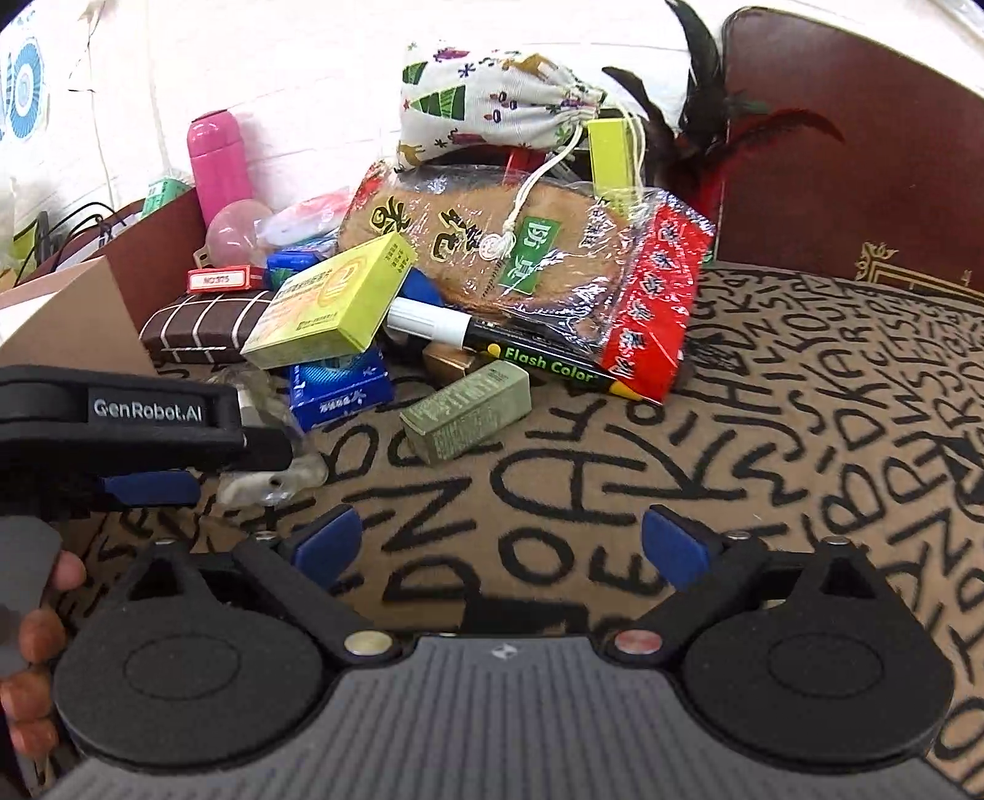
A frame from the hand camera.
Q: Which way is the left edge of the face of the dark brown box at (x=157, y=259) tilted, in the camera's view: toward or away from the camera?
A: Toward the camera.
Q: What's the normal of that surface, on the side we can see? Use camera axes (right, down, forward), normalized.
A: [0.98, 0.08, -0.17]
